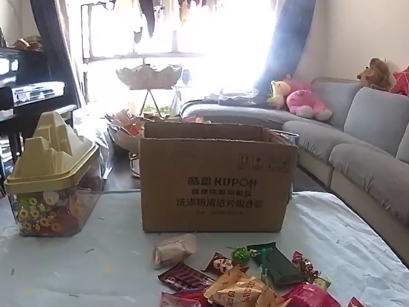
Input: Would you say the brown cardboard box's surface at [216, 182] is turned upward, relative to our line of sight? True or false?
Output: false
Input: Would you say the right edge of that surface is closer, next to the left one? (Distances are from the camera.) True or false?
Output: false
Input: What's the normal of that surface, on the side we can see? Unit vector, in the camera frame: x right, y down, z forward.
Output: x=0.14, y=0.29, z=-0.95
